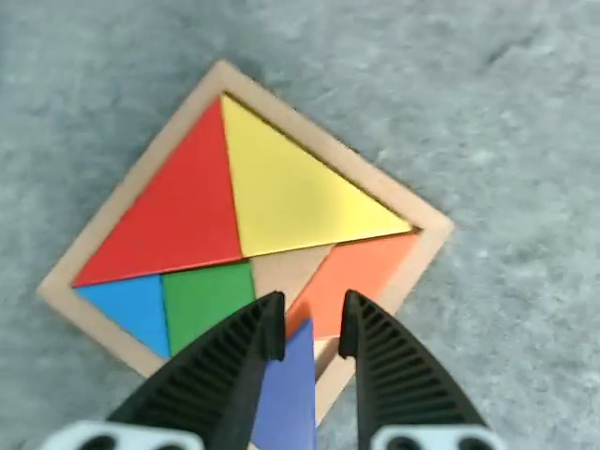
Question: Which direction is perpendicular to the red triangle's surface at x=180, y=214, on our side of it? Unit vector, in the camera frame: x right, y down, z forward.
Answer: x=-0.03, y=-0.12, z=-0.99

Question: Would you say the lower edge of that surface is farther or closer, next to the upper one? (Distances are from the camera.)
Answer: closer

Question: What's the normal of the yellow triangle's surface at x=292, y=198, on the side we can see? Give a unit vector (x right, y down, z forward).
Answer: x=0.01, y=-0.13, z=-0.99

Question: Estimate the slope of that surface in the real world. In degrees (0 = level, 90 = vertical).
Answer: 2°

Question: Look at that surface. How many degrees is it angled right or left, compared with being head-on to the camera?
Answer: 1° left

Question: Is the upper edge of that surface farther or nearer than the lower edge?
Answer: farther

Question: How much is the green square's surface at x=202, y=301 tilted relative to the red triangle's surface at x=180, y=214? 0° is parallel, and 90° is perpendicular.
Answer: 4°

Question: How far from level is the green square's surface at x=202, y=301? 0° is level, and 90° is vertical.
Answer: 3°

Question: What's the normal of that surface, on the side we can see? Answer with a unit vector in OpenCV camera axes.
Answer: x=-0.01, y=-0.05, z=-1.00

